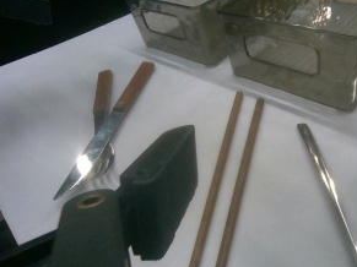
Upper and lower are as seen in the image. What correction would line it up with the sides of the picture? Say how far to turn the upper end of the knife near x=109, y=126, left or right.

turn it left by 33°

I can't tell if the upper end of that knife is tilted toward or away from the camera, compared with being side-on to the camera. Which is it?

away

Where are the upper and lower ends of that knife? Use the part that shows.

x=150, y=61 and x=61, y=201

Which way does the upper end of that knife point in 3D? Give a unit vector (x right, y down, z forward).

[0.25, -0.72, 0.65]

